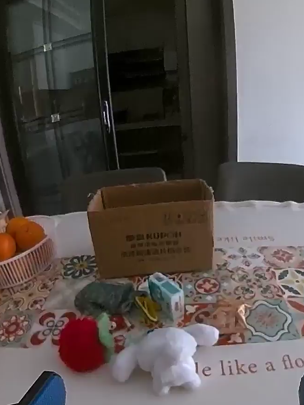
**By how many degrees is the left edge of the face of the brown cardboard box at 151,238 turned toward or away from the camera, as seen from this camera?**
Away from the camera by 2 degrees

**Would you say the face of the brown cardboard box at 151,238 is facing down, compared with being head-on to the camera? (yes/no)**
Yes

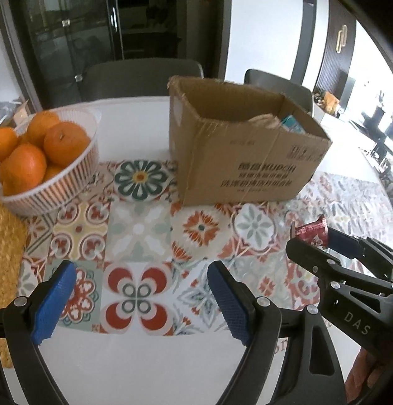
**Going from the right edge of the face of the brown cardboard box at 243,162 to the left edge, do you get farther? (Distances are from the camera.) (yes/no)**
No

